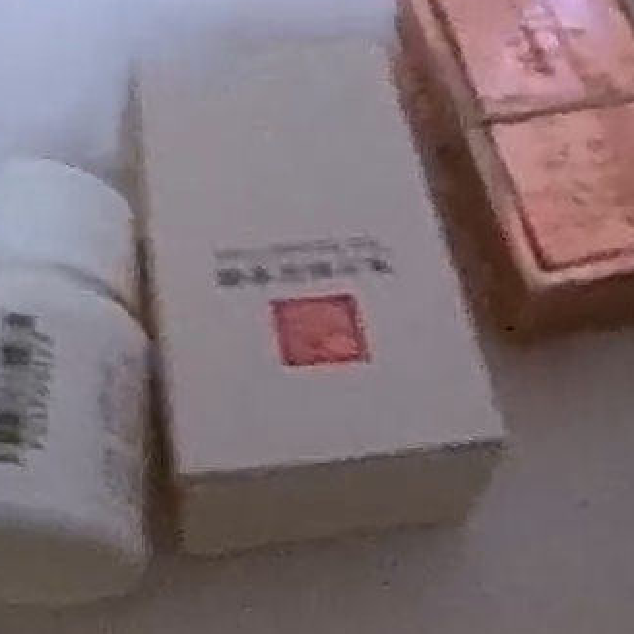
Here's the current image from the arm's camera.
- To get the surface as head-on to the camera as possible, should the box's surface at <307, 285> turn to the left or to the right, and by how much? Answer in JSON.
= {"turn": "left", "degrees": 4}
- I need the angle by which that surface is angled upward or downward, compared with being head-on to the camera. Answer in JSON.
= {"direction": "up", "degrees": 35}
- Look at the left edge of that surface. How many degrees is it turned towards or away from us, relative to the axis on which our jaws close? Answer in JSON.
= {"direction": "towards", "degrees": 4}
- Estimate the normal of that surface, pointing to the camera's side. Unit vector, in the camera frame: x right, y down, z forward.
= (0.06, -0.55, -0.83)
